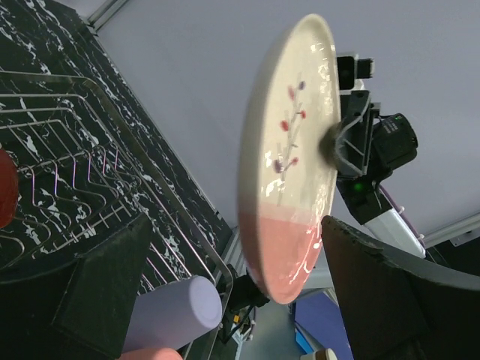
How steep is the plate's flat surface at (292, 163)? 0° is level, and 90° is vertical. 37°
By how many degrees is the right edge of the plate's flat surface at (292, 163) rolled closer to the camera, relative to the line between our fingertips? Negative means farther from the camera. -61
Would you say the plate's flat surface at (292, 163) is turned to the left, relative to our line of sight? nope
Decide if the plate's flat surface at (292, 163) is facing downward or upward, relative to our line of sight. downward
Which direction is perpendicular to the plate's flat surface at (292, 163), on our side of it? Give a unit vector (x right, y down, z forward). [0.87, 0.11, -0.47]
